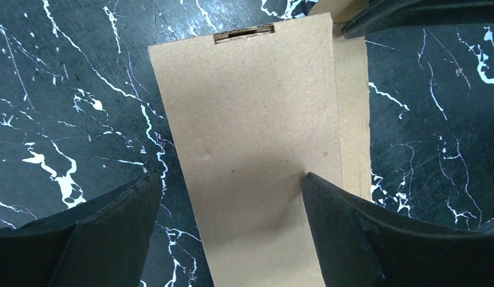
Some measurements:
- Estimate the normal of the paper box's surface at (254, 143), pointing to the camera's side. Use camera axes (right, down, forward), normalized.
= [0.18, 0.29, -0.94]
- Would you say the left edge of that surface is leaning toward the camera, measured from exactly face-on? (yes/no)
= yes
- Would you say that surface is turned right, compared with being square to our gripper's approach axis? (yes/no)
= yes
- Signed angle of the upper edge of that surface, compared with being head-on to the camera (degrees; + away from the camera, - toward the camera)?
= -17
